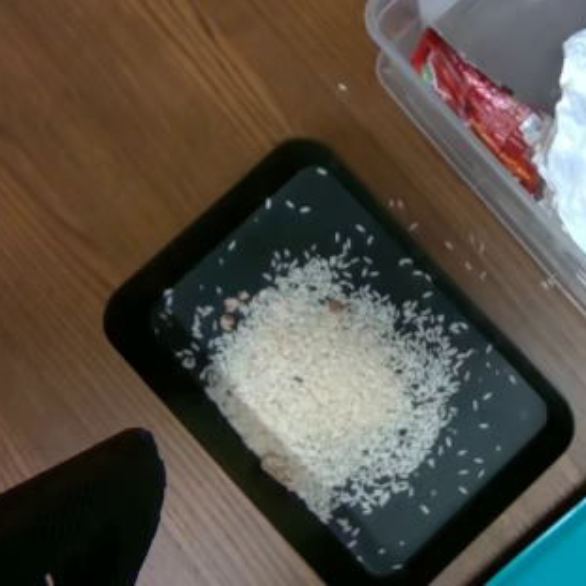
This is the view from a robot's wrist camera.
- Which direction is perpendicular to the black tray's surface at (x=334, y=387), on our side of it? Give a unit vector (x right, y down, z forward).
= x=-0.23, y=-0.03, z=-0.97
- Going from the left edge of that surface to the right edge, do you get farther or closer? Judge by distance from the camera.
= closer
